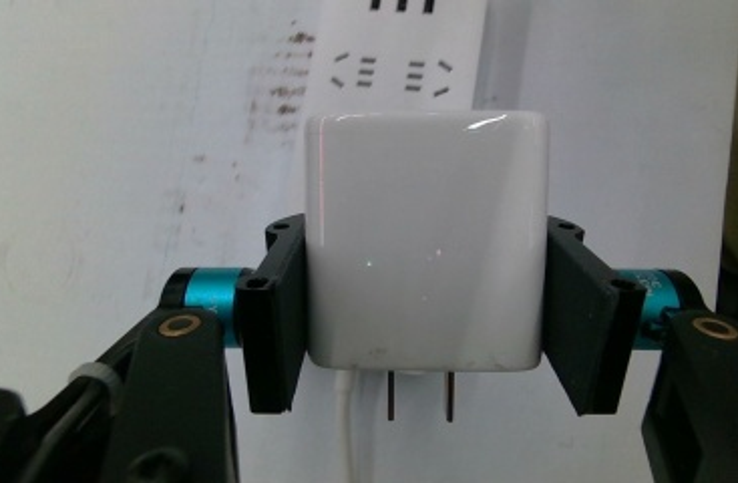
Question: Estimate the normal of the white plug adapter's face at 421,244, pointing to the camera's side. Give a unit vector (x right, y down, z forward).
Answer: x=-0.06, y=0.11, z=-0.99

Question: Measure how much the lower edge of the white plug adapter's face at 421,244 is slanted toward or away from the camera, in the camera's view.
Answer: away from the camera by 7°

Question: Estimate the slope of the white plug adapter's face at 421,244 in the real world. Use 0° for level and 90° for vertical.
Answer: 14°

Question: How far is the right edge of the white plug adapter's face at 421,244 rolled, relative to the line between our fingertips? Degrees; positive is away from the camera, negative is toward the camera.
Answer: -2

